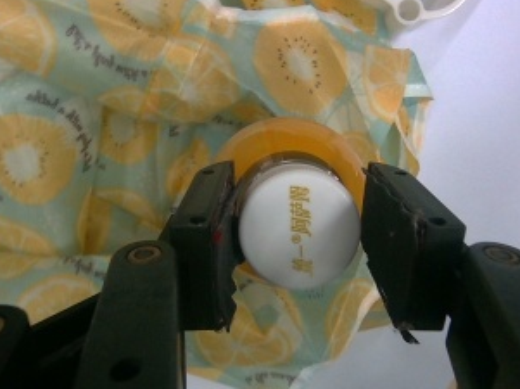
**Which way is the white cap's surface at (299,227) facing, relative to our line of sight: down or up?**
Down

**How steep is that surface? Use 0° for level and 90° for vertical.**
4°

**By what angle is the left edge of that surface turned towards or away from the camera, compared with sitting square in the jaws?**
1° away

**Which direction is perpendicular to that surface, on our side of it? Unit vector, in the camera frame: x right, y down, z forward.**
[-0.04, 0.20, -0.98]

